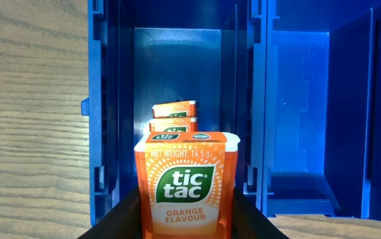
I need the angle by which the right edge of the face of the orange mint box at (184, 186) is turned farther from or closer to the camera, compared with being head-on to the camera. 1° farther from the camera
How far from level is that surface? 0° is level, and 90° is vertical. 7°
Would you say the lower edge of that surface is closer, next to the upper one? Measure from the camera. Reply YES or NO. NO
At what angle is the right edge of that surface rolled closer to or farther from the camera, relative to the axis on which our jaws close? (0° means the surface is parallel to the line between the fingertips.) 4° farther from the camera
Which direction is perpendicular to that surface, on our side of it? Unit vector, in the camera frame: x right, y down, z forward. (0.04, 0.17, -0.99)
